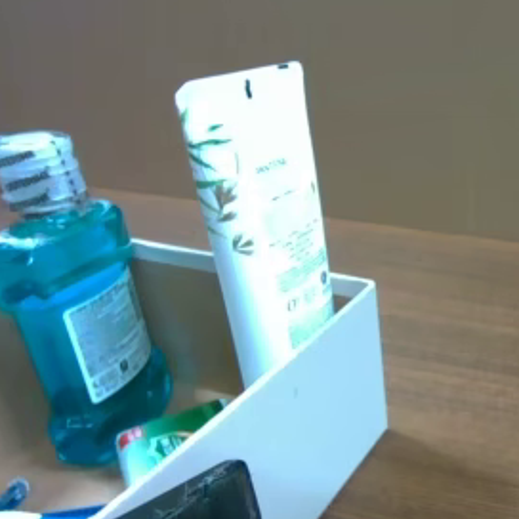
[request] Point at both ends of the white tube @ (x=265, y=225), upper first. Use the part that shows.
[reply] (x=241, y=63) and (x=289, y=378)
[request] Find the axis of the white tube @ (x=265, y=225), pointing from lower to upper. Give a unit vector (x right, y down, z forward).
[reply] [-0.14, -0.94, -0.30]
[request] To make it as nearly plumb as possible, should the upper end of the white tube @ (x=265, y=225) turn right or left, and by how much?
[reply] turn it left by 1 degree
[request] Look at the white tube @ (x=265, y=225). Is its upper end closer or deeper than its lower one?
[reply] closer
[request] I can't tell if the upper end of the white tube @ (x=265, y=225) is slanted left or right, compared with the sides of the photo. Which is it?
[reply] left
